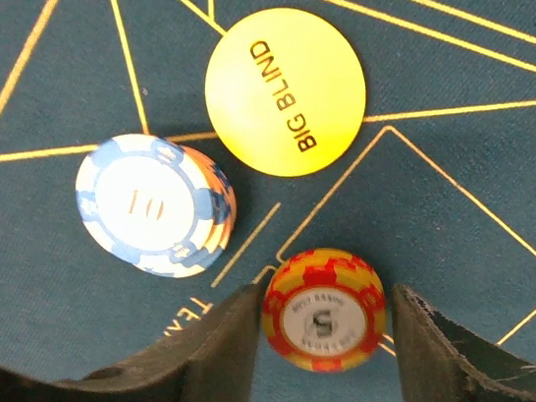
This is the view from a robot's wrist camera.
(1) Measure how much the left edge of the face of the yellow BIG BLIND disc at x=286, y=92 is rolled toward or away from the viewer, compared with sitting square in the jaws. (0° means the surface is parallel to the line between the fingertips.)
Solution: 1 degree away
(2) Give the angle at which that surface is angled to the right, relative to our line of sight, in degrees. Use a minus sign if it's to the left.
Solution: -6
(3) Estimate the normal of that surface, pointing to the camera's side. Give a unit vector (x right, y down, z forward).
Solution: x=-0.14, y=0.27, z=-0.95
